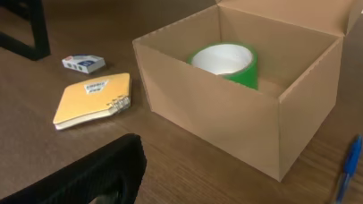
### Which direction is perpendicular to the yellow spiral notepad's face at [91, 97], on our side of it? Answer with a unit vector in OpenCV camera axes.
x=-0.21, y=-0.76, z=-0.61

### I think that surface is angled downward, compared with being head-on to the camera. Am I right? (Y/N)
N

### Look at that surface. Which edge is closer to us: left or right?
the right edge

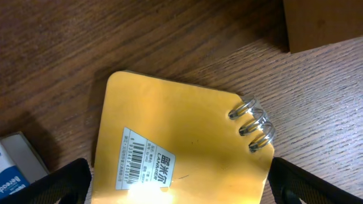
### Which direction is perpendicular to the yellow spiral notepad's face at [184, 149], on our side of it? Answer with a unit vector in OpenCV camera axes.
x=-0.06, y=0.08, z=-1.00

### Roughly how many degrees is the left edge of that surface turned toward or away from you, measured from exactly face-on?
away from me by 3 degrees

